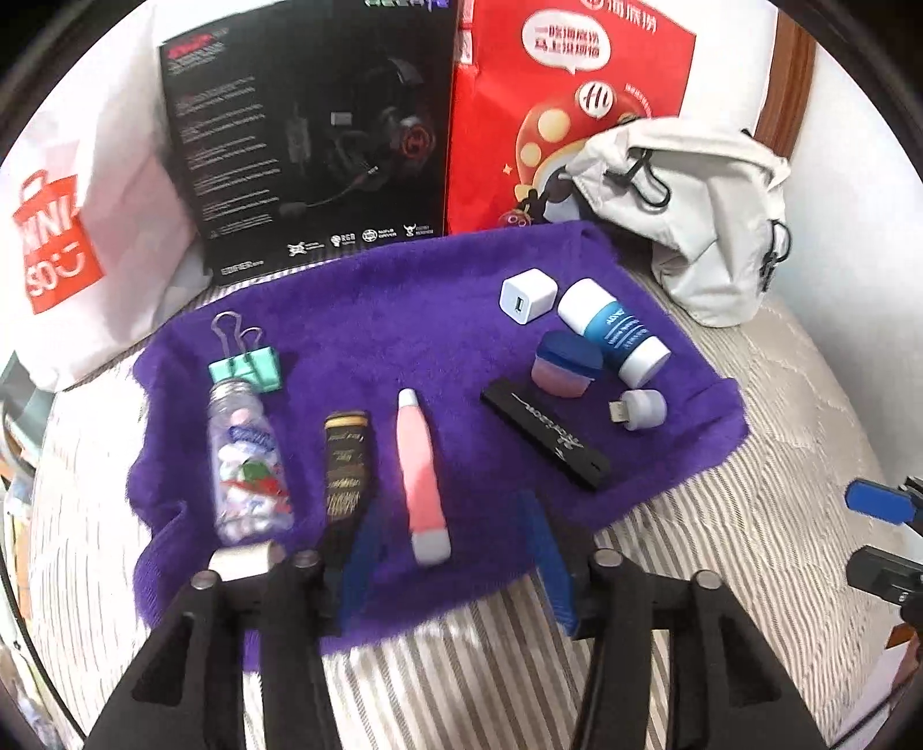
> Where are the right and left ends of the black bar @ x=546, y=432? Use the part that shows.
x=604, y=482 and x=488, y=383
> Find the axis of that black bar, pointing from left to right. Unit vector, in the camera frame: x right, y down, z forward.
[0.70, 0.59, -0.39]
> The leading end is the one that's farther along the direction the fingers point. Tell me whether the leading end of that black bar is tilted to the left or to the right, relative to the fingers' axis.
Left
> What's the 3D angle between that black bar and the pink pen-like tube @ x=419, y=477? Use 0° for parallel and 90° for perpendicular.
34°
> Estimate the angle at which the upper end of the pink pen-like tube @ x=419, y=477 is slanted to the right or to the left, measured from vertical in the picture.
Left by 9°
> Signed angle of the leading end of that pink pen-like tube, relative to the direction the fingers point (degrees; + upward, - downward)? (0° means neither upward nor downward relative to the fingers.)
42
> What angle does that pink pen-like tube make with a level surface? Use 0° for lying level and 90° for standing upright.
1°
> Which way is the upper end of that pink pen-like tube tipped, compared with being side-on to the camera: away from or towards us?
Away
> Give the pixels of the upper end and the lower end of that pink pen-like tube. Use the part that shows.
x=406, y=388 and x=434, y=565
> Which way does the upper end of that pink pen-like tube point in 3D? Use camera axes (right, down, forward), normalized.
[-0.20, -0.79, 0.58]
